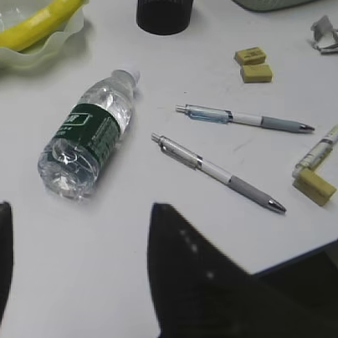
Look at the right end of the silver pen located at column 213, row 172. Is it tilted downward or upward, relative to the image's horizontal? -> Downward.
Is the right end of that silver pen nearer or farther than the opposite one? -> Nearer.
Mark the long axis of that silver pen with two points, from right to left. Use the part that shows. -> column 285, row 211 and column 150, row 137
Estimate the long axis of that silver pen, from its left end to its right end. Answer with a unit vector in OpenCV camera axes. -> (0.83, 0.49, -0.26)
